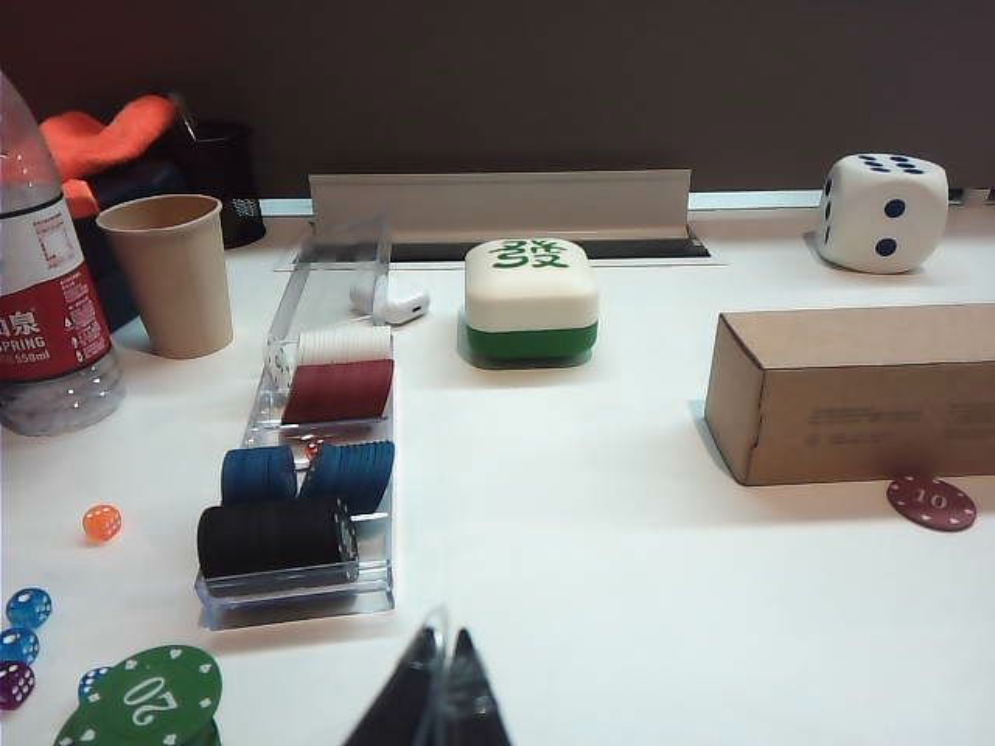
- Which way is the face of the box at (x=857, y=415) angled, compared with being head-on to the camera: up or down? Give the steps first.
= Normal (right, down, forward): [0.05, 0.46, -0.89]
Result: Down.
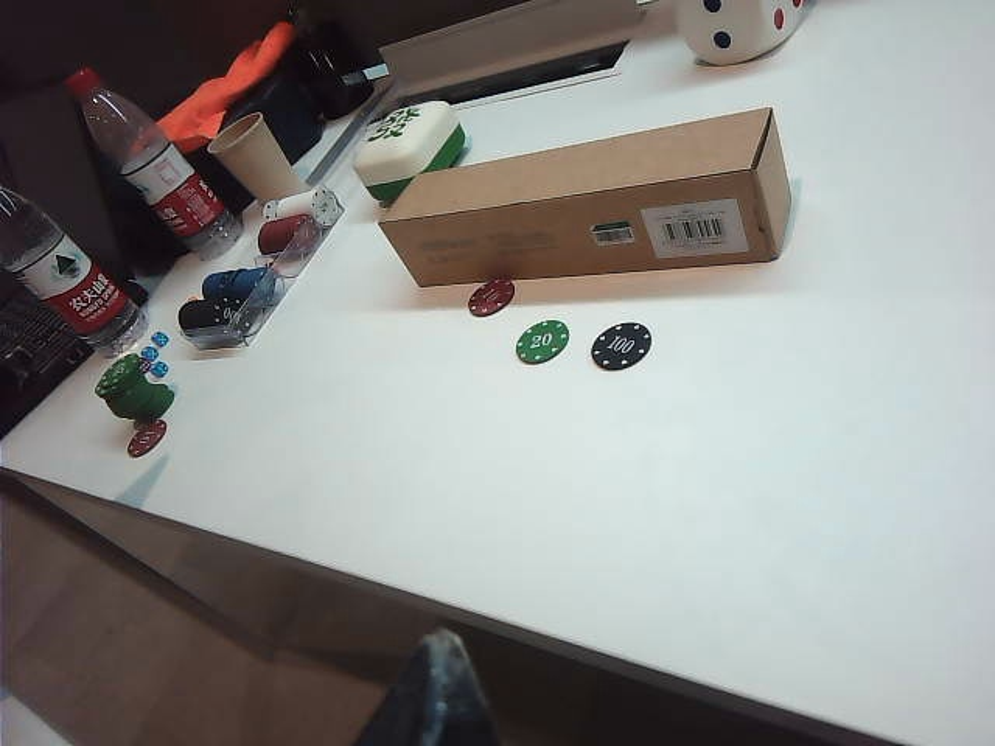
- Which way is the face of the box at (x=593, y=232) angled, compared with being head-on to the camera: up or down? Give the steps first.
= Normal (right, down, forward): [-0.40, 0.73, -0.55]
Result: Down.
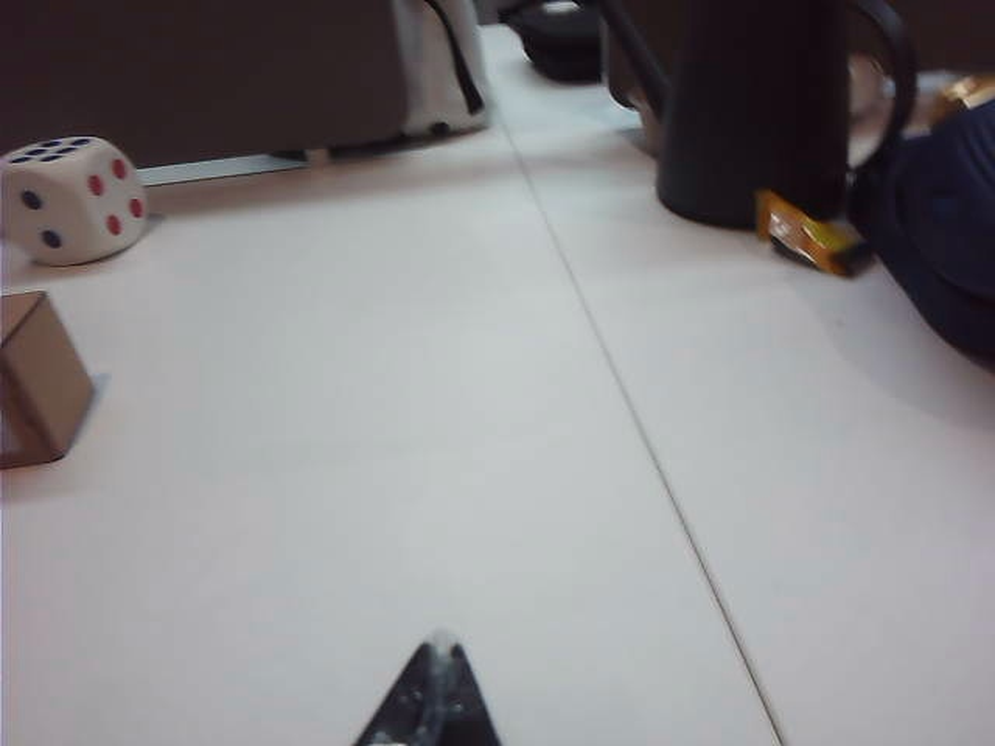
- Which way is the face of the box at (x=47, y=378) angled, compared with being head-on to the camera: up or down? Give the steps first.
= Normal (right, down, forward): [0.98, -0.20, 0.07]
Result: Up.
